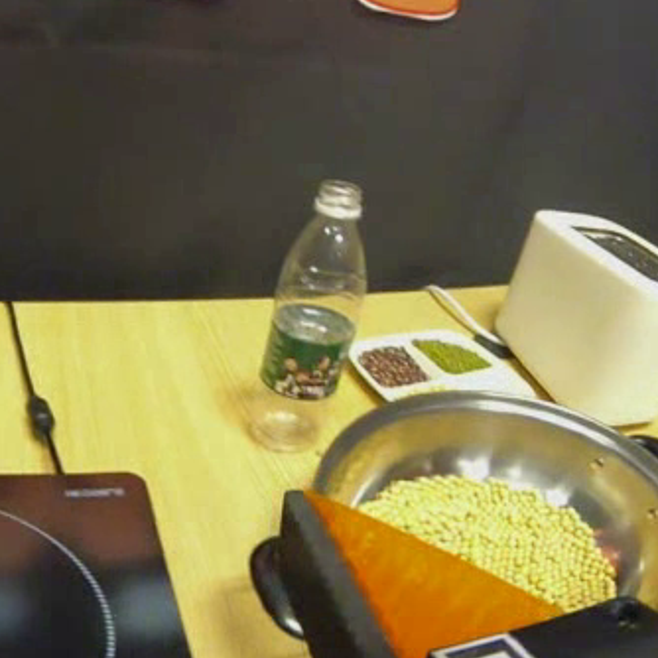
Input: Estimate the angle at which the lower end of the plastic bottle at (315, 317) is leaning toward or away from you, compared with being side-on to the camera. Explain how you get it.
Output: Ends: lower (276, 449); upper (345, 182)
Axis, upper to lower (right, down, forward): x=-0.21, y=0.90, z=0.38
Result: away by 23 degrees
